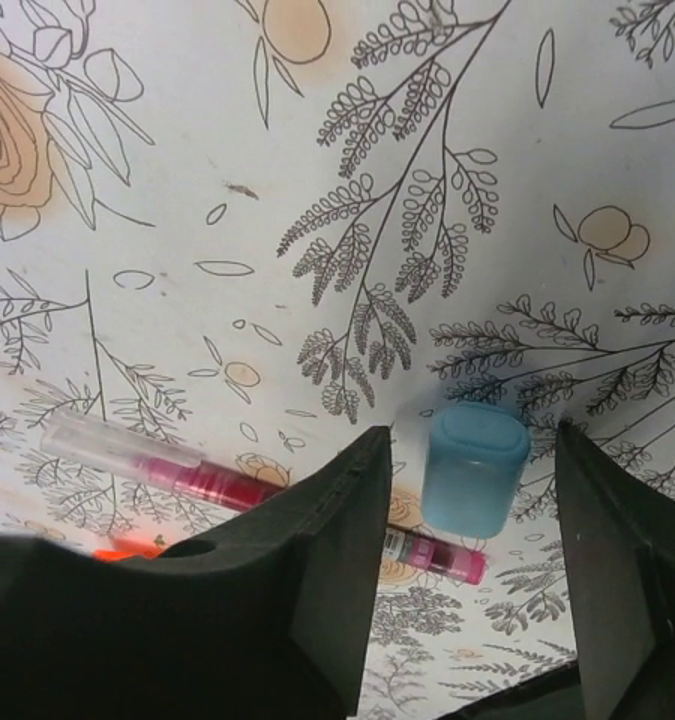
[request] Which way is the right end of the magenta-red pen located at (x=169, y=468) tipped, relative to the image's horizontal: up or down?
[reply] down
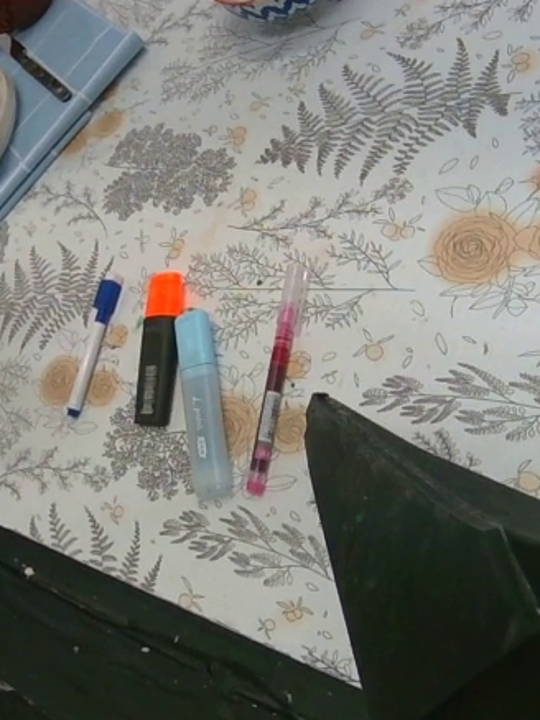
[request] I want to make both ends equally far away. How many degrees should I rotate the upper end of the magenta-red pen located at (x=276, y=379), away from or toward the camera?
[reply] turn it 15° toward the camera
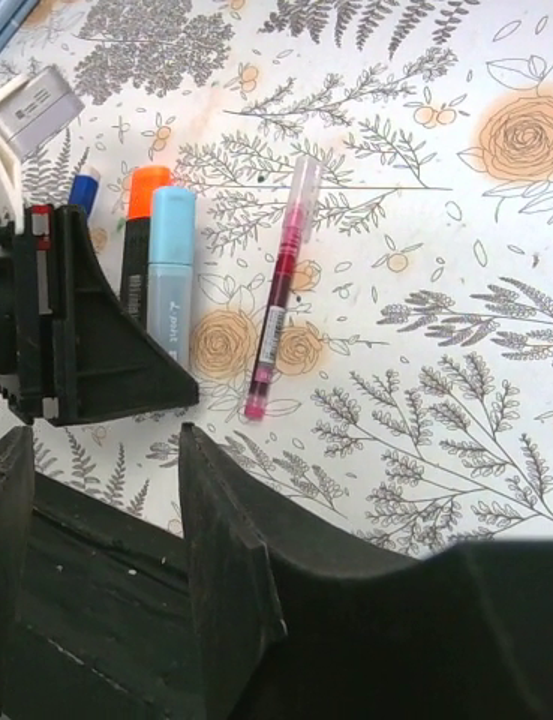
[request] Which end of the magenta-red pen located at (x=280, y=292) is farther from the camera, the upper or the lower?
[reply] the upper end
